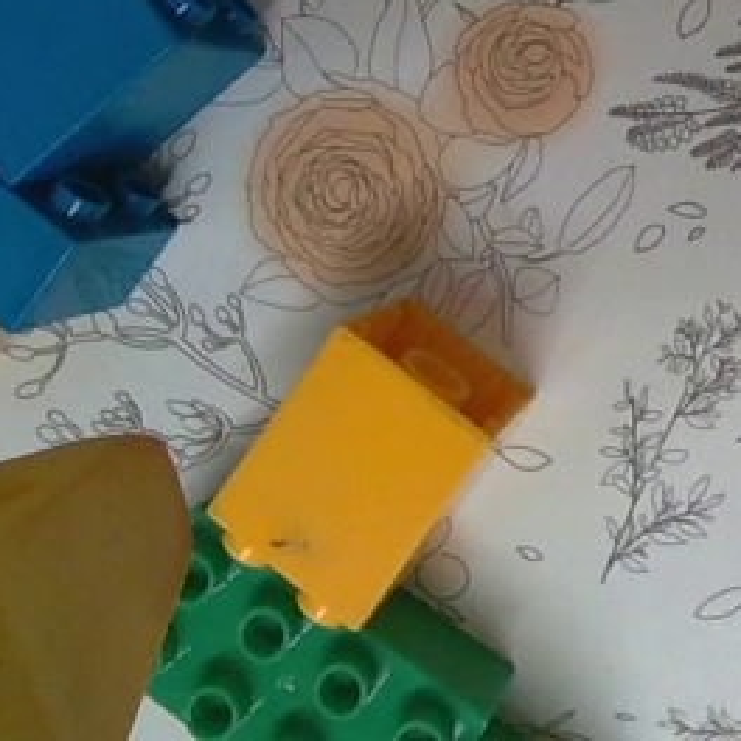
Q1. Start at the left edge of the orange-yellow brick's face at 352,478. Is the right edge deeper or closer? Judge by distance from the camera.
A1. closer

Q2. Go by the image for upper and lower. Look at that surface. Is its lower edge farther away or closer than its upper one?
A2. farther away

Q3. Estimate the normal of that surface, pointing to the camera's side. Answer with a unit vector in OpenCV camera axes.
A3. (-0.36, 0.19, -0.91)

